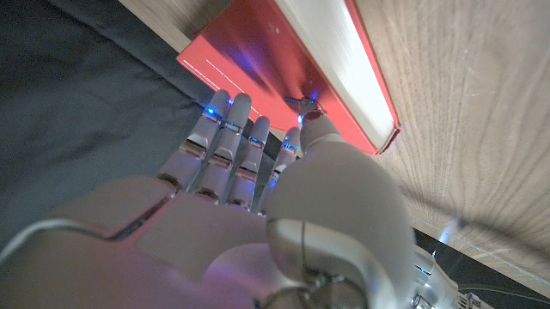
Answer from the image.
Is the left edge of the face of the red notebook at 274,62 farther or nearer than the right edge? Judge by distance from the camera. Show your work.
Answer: Normal (right, down, forward): [-0.50, 0.86, -0.12]
Result: Farther.
